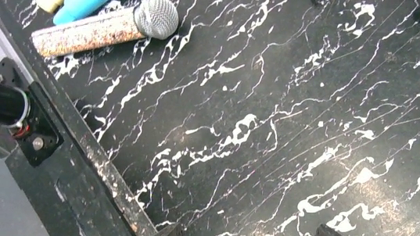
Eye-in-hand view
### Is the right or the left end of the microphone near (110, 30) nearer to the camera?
The right end.

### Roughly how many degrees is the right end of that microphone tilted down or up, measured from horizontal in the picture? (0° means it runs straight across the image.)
11 degrees up.

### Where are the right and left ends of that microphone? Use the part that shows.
(178, 17) and (33, 44)

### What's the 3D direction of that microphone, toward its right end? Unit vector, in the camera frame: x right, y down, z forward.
(0.90, -0.07, -0.42)

